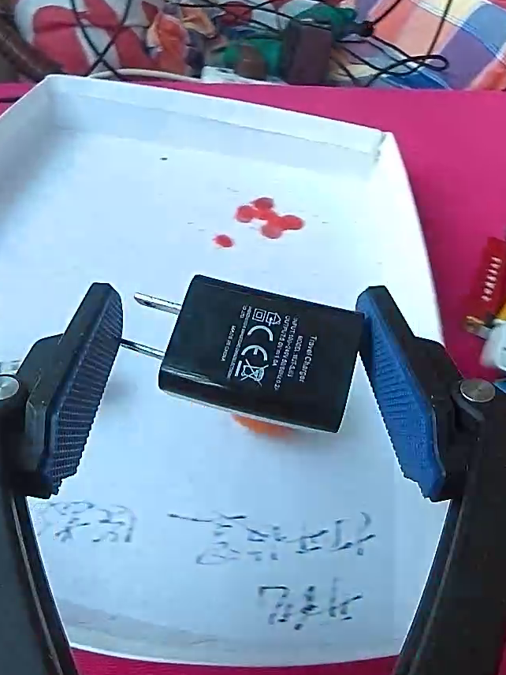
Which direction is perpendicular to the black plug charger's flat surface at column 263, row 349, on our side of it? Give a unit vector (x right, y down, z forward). (-0.04, -0.28, -0.96)
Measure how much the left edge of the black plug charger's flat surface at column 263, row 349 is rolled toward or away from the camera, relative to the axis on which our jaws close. 5 deg away.
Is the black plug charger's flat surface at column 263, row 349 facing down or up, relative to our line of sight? Up.
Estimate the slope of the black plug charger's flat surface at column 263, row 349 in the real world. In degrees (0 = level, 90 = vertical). 21 deg.
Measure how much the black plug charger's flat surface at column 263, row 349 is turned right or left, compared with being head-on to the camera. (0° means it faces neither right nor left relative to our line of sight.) 1 deg left.
